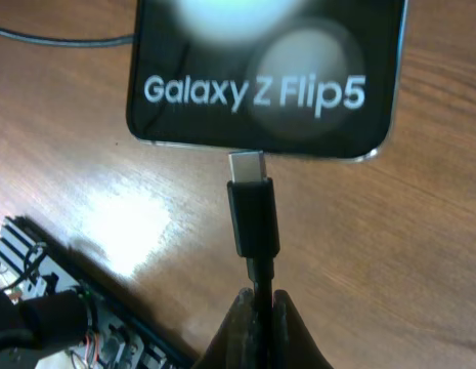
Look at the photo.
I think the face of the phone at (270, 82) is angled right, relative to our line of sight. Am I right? No
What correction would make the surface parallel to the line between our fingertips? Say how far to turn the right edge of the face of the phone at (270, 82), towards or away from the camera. Turn it away from the camera by 18°
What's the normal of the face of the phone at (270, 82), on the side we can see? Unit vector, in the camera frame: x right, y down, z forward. [-0.41, 0.00, -0.91]
